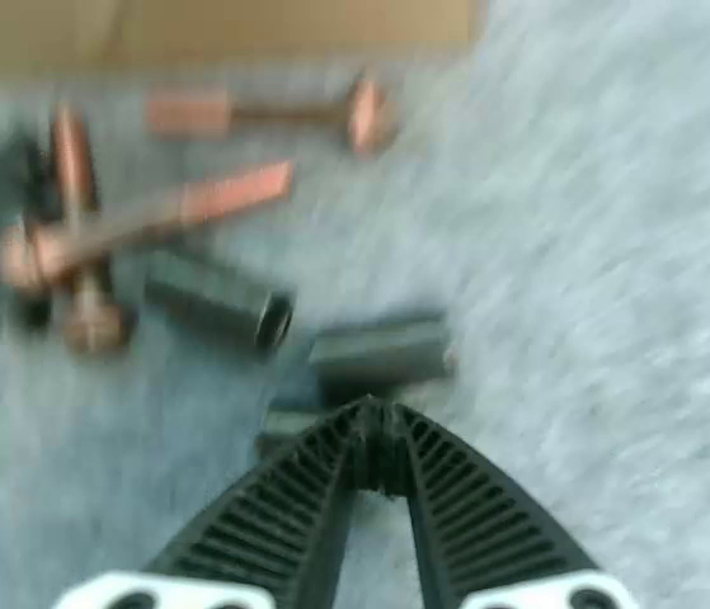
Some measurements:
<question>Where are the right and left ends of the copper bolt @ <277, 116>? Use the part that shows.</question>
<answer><397, 118> and <144, 114></answer>
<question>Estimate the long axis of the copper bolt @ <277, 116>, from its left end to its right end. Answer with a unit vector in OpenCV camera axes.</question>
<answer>(0.92, 0.10, -0.38)</answer>
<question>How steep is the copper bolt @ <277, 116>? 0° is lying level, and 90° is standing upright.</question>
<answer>8 degrees</answer>
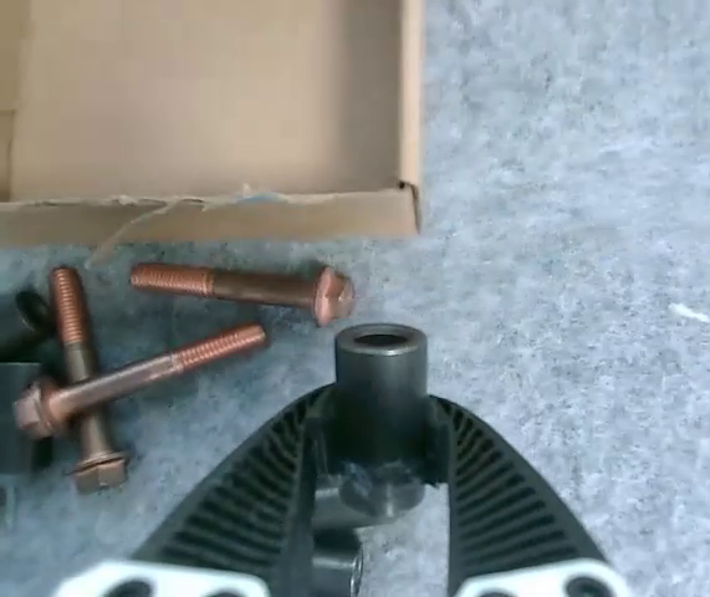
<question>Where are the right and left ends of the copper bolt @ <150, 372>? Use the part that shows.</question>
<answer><264, 330> and <16, 421></answer>
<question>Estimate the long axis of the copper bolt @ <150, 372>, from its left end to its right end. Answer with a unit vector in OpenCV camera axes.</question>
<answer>(0.94, -0.35, 0.07)</answer>
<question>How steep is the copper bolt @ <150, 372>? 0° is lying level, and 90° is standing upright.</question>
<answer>8 degrees</answer>
